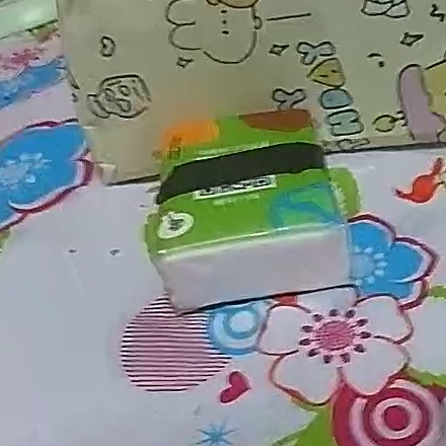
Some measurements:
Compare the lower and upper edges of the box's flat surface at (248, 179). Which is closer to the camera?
lower
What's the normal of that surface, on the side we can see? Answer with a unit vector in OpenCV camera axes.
(-0.14, -0.80, -0.58)
